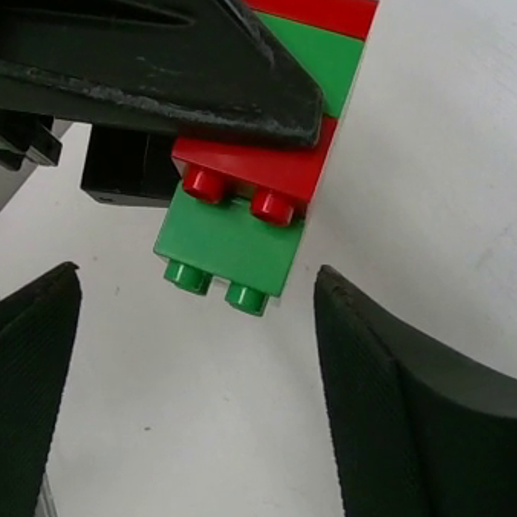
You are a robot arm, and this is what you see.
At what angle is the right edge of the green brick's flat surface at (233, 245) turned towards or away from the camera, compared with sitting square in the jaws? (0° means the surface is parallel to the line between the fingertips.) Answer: towards the camera by 9°
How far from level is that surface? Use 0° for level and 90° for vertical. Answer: 31°
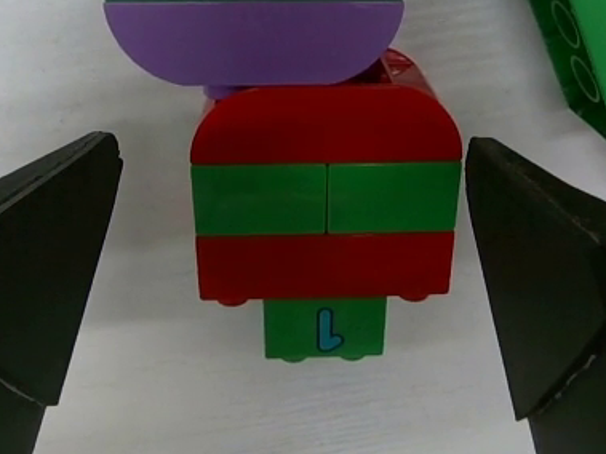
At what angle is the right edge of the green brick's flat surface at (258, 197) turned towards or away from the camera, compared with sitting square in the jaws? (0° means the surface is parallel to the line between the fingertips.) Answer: away from the camera by 3°
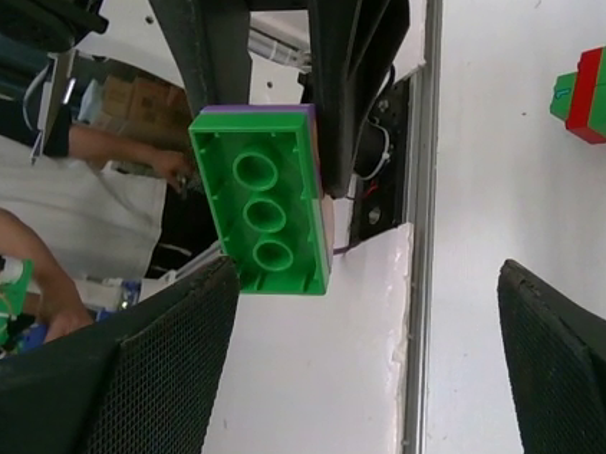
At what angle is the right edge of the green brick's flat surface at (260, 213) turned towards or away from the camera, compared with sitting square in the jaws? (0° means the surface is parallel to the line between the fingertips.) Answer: towards the camera by 2°
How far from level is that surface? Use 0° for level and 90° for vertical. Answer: 72°
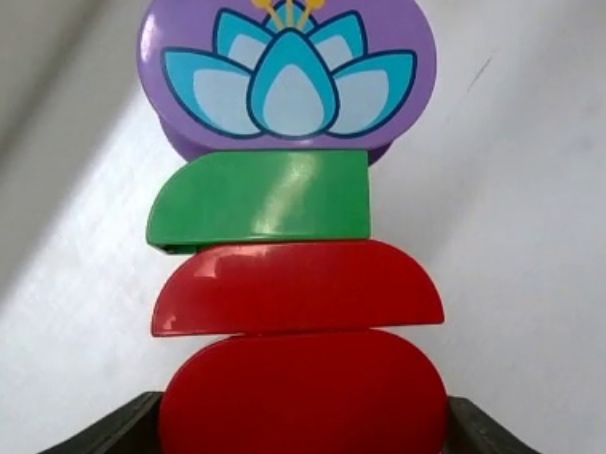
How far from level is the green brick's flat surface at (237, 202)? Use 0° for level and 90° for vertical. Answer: 9°
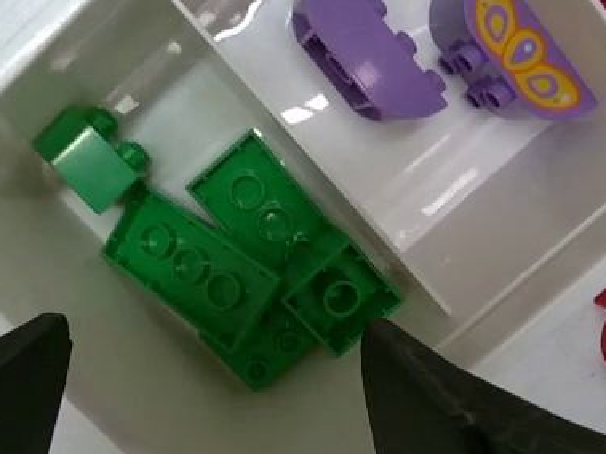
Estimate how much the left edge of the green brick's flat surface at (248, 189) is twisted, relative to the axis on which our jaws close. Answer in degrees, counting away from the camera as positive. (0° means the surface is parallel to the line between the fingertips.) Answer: 1
